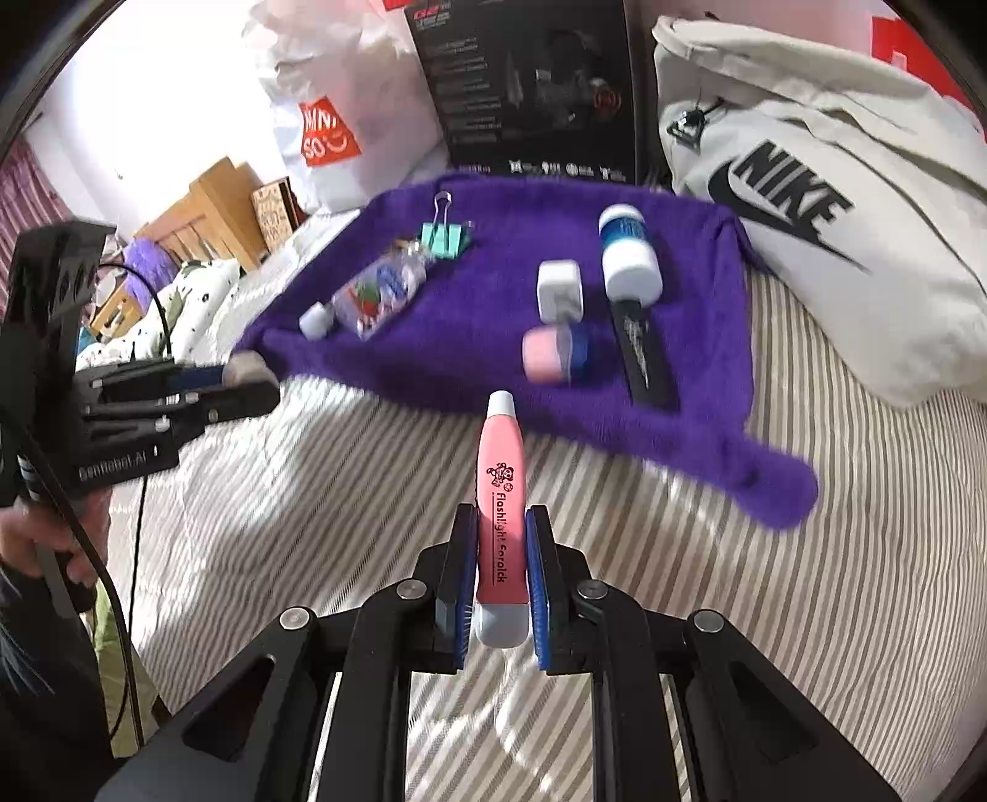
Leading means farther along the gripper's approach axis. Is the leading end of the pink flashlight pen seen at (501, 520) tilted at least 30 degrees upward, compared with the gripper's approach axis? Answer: yep
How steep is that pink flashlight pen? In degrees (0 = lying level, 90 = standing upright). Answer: 1 degree
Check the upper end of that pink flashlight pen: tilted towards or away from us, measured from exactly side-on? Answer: away
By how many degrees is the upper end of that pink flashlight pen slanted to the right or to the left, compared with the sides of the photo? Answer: left by 1 degree
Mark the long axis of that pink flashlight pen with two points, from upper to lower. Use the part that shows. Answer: (499, 390) and (503, 648)
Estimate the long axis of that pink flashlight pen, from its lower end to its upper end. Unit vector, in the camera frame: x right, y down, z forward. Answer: x=0.00, y=-0.82, z=0.57
